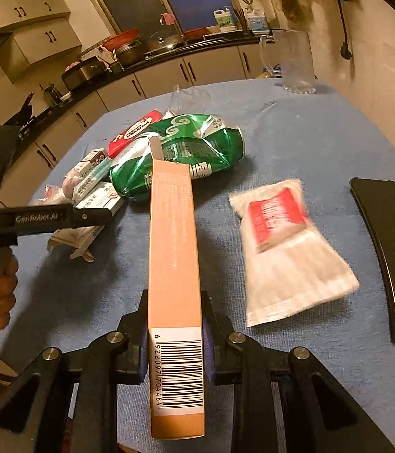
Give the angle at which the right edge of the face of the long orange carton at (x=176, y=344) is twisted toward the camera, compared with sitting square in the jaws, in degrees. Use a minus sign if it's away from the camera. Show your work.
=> Normal (right, down, forward): x=0.22, y=-0.55, z=-0.80
Line between the fingertips: x=0.99, y=0.01, z=0.12
Result: -7
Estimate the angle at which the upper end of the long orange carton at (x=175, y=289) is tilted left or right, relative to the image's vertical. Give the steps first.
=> Ends: upper (x=170, y=136); lower (x=180, y=439)
Result: left by 2 degrees
